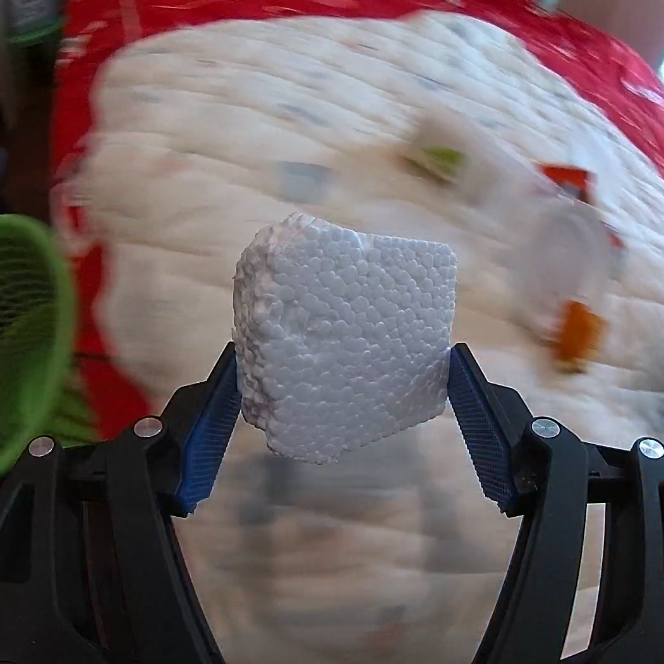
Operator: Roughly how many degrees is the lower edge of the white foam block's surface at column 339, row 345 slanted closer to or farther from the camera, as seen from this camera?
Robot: 12 deg farther from the camera.
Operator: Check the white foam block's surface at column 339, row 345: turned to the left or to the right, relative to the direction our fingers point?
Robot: To the right.
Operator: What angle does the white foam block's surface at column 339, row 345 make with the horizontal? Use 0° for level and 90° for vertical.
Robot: 38 deg.
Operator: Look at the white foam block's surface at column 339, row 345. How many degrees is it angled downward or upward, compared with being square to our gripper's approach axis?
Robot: 17 deg upward.
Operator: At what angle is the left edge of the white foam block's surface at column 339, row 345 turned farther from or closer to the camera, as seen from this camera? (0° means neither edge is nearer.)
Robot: 21 deg closer to the camera.
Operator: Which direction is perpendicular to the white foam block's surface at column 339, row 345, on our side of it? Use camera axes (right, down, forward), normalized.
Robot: (0.34, 0.16, -0.93)
